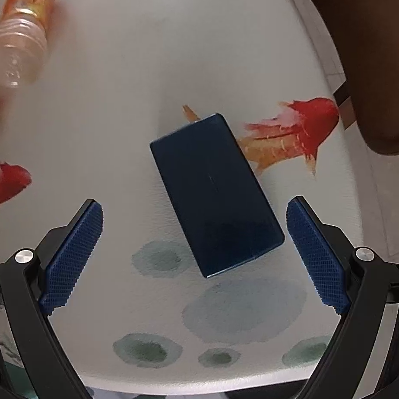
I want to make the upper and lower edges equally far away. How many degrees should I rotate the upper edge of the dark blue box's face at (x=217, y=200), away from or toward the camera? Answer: Turn it 9 degrees toward the camera
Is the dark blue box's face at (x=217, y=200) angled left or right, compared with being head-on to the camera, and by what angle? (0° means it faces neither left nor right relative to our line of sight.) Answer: 3 degrees left
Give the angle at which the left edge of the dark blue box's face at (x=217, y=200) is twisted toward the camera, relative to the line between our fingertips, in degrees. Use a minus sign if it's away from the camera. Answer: -8
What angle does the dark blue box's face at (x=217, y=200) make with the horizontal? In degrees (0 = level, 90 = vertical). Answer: 2 degrees
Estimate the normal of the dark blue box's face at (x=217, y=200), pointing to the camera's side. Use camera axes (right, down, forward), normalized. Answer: (-0.11, -0.15, -0.98)
